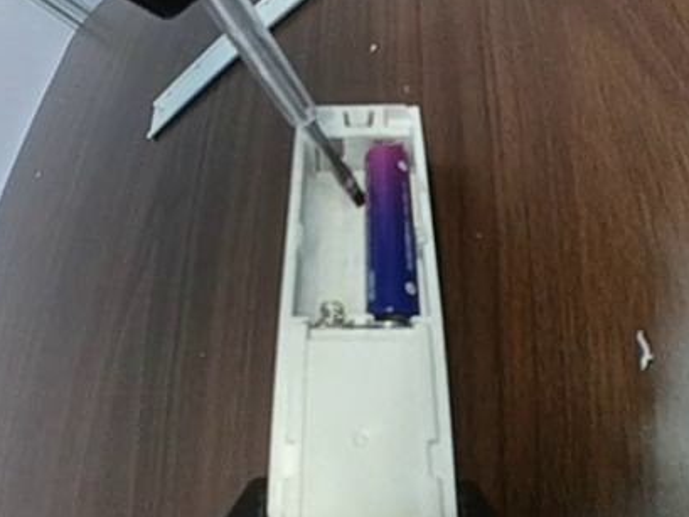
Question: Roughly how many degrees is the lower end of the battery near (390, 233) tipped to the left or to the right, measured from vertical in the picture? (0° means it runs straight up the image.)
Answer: 3° right

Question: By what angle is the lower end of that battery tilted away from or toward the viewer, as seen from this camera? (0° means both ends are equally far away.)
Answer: 36° toward

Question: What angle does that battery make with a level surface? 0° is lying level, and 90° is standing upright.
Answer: 3°

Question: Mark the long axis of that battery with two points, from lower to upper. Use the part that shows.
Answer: (395, 323) and (385, 143)

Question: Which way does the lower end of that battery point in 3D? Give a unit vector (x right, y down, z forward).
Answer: x=0.00, y=0.84, z=-0.54

